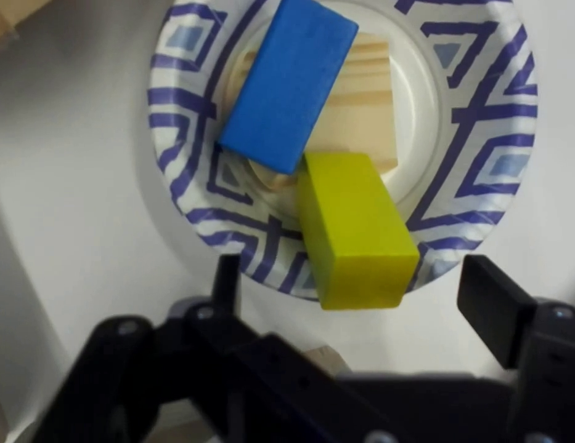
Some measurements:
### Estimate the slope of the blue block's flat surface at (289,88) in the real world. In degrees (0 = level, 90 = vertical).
3 degrees

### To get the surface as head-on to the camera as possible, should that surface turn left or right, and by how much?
turn it 6 degrees left

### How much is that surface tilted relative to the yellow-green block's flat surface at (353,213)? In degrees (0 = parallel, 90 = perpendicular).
56 degrees

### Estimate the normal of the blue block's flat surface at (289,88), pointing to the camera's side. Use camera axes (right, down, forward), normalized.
[0.10, 0.09, -0.99]

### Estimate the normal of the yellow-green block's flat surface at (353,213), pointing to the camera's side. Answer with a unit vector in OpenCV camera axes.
[0.08, -0.78, -0.62]

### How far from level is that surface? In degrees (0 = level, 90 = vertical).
55 degrees

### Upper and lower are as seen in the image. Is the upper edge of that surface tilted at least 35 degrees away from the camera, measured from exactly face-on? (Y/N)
Y

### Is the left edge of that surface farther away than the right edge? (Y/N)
N

